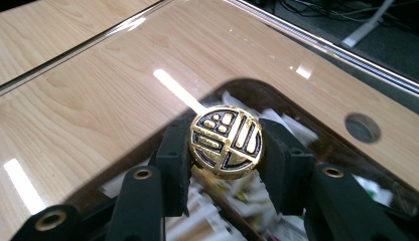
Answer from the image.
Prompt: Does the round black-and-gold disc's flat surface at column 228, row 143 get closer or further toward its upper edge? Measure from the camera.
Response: further

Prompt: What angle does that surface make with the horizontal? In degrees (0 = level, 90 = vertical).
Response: 10°

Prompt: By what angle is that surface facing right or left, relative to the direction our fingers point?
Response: left by 2°

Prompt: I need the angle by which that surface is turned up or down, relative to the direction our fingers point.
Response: up by 40°

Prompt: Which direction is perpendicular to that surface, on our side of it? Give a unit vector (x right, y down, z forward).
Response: x=0.00, y=-0.40, z=-0.92

